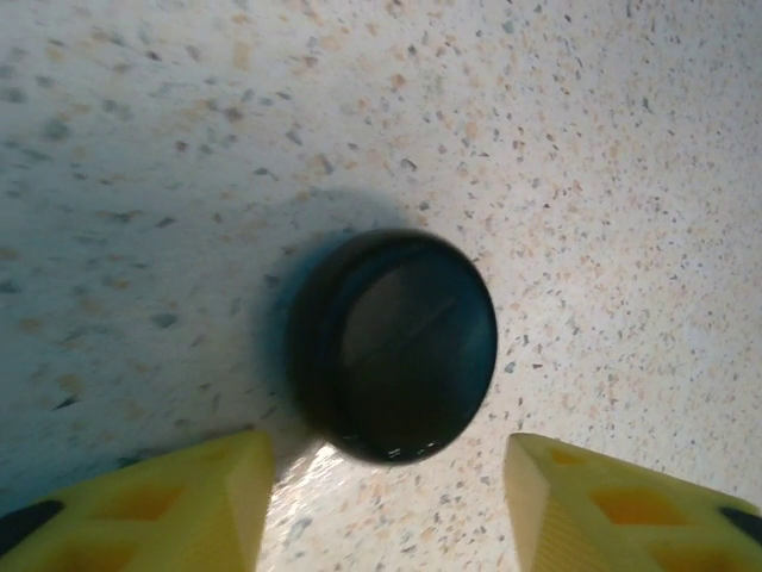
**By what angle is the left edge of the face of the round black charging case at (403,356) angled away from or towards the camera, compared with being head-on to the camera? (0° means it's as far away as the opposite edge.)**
towards the camera by 34°

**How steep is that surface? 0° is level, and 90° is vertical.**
2°

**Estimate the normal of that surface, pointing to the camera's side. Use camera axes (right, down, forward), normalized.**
x=0.51, y=0.06, z=-0.86

